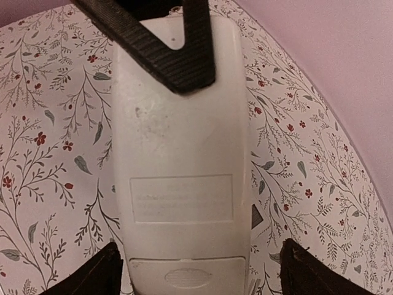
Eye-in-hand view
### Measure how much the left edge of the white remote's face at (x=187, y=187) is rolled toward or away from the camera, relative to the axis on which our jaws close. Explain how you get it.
Normal (right, down, forward): x=-0.01, y=0.04, z=-1.00
Line between the fingertips: x=1.00, y=-0.02, z=-0.01
Result: 0 degrees

